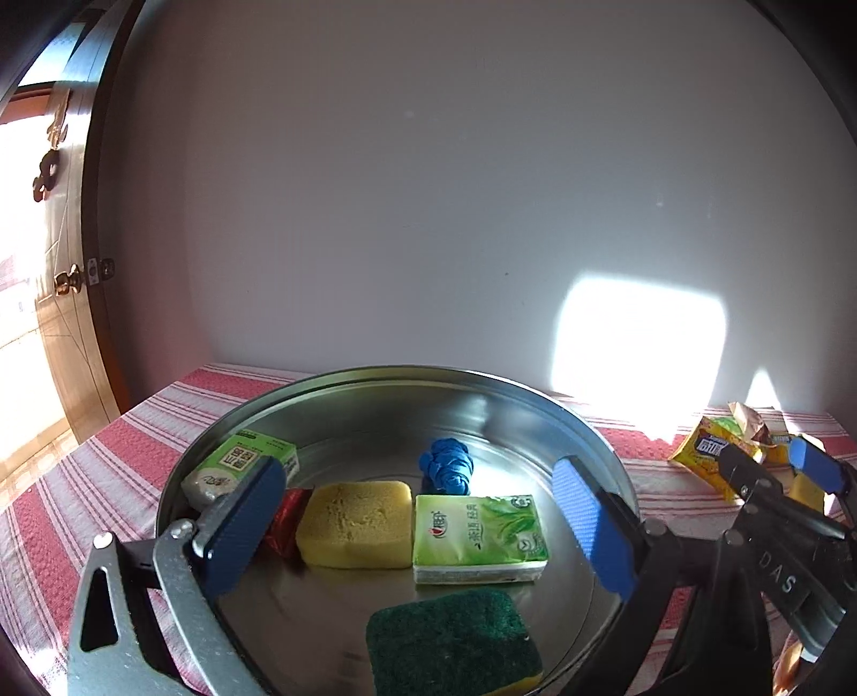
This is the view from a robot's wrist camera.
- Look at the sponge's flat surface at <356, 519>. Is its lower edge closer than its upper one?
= Yes
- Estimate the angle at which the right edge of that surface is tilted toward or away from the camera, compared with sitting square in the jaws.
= Toward the camera by 2 degrees
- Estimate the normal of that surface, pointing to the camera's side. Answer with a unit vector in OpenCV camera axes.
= x=-0.02, y=-0.94, z=-0.34
